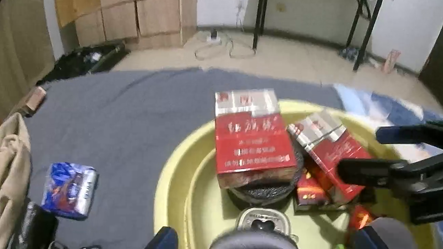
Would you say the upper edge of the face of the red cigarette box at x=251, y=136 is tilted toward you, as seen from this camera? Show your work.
Normal (right, down, forward): x=-0.12, y=-0.70, z=-0.70
Result: No.
